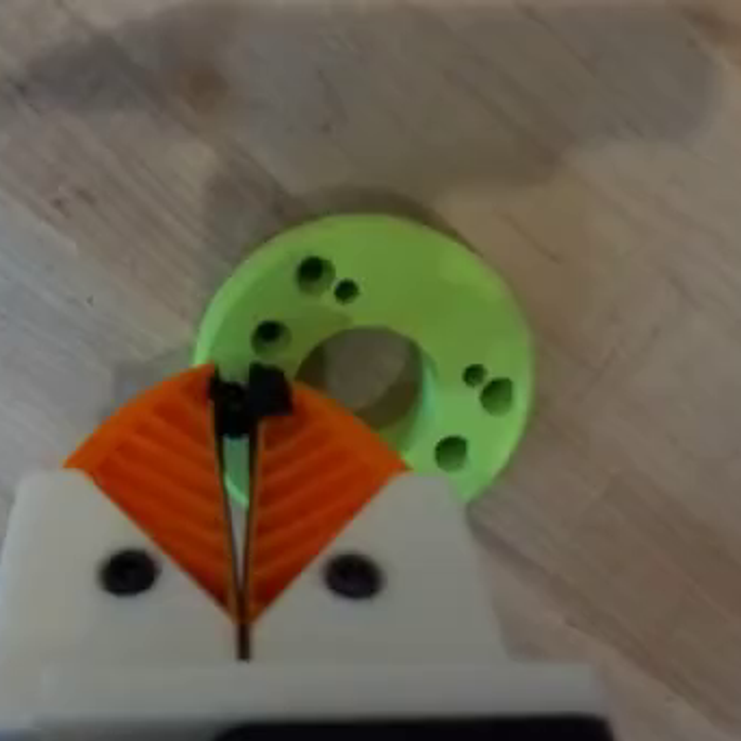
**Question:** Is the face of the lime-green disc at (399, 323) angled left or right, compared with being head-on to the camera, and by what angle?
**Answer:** Right by 16°

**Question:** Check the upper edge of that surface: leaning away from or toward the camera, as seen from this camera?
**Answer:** Toward

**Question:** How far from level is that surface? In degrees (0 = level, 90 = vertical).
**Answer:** 1°

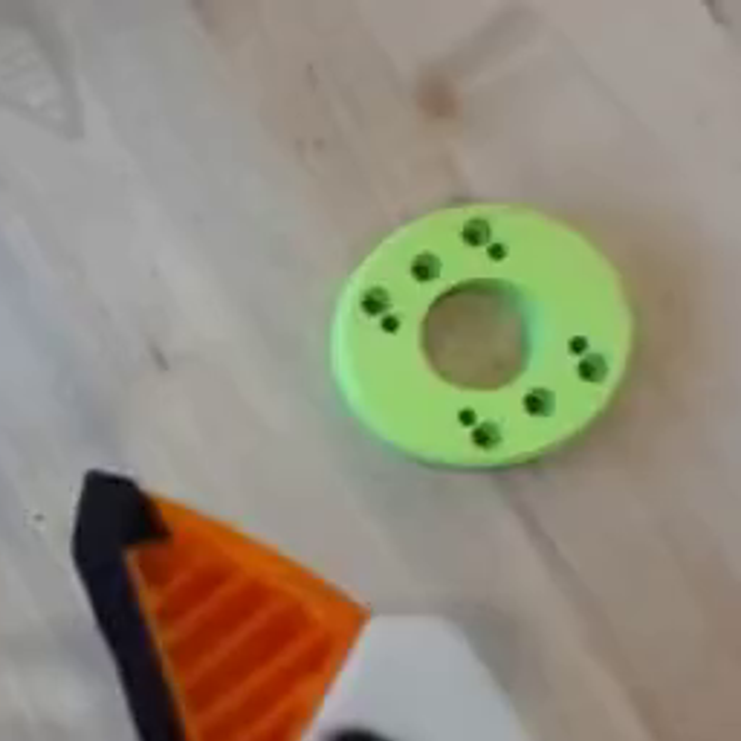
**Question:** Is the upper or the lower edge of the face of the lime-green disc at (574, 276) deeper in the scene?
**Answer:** Upper

